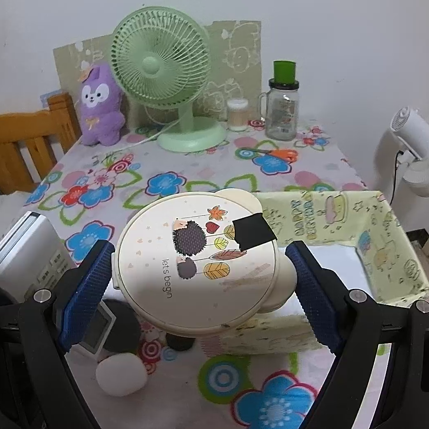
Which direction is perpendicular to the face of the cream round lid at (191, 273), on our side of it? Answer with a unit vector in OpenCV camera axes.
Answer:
[0.03, -0.63, -0.77]
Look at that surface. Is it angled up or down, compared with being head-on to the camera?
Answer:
up
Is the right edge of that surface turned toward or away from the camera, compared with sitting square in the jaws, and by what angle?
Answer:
1° toward the camera
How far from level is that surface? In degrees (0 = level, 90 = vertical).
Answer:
8°
